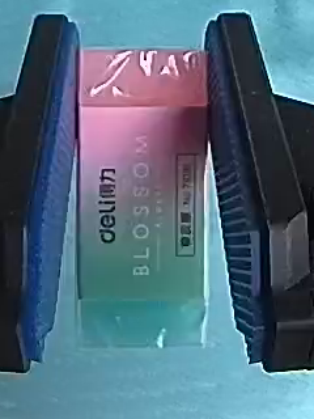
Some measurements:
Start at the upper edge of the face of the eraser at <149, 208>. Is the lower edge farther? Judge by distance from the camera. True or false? True.
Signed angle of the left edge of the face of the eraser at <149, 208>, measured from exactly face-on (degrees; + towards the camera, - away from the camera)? 4
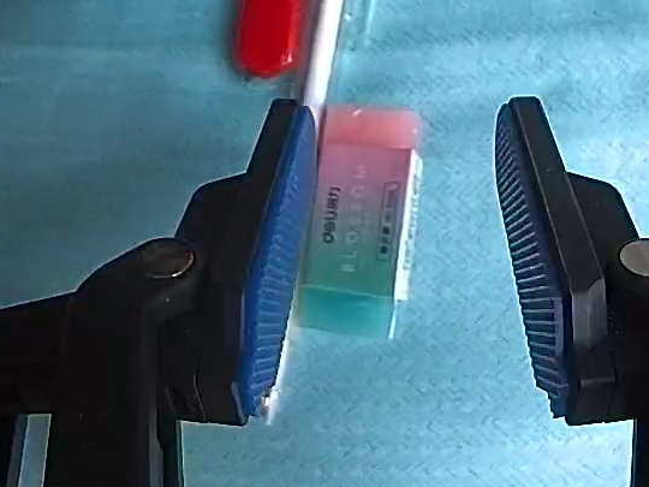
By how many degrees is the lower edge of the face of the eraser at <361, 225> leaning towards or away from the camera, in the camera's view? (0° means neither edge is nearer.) 7° towards.
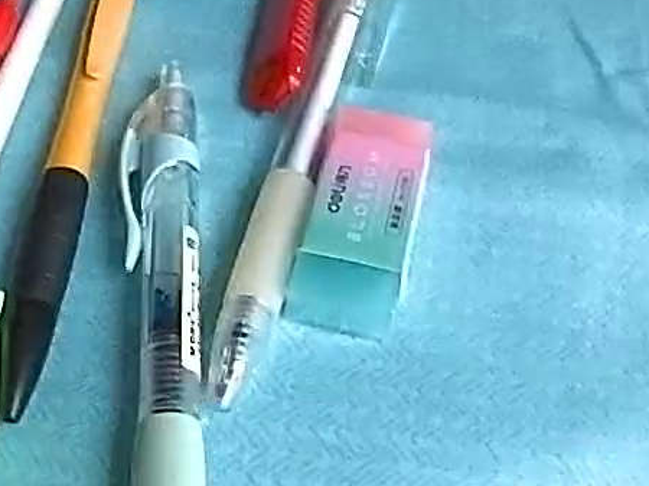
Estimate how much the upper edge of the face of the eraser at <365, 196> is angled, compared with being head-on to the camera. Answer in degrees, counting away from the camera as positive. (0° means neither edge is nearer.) 41
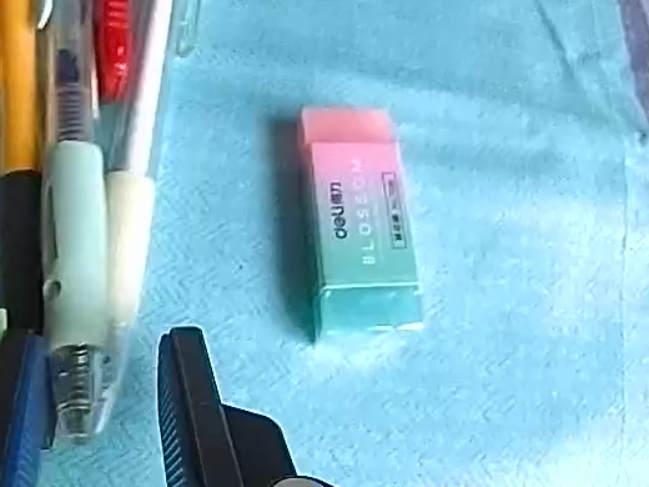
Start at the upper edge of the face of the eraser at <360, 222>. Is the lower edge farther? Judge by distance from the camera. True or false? False.
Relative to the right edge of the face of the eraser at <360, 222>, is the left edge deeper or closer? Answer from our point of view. Closer.
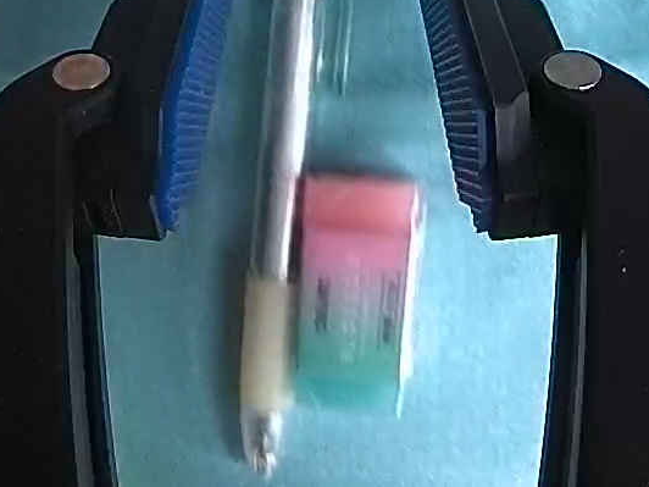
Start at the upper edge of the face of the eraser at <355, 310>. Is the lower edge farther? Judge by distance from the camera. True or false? True.
